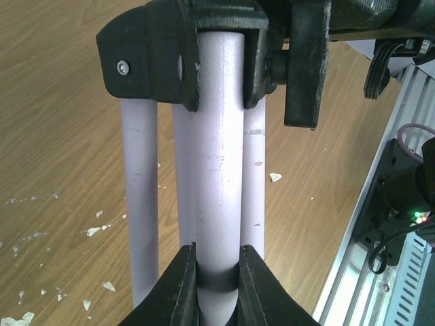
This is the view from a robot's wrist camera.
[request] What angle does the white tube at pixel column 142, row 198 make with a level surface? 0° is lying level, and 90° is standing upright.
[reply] 35°
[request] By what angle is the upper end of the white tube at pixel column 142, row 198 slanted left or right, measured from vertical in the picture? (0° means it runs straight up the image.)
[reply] 3° left
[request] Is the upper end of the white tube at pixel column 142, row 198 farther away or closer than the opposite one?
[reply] Closer
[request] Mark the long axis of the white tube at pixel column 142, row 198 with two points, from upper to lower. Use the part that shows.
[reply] column 138, row 99 and column 148, row 304
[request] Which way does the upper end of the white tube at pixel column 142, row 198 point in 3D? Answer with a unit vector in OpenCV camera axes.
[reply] [0.03, -0.97, -0.25]
